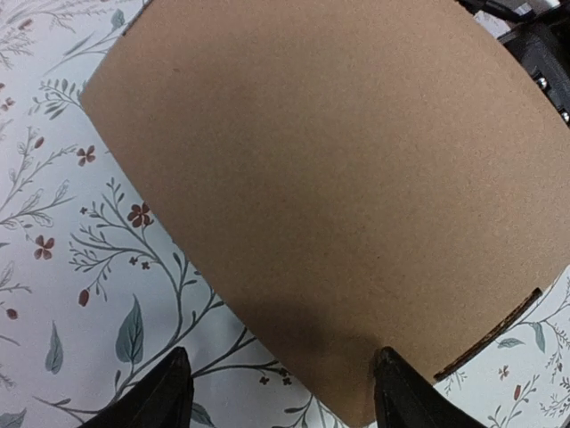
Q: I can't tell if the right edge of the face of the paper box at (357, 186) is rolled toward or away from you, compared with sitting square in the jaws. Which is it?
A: Toward
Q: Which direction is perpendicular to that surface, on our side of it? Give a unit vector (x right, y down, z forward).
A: x=-0.34, y=0.13, z=-0.93
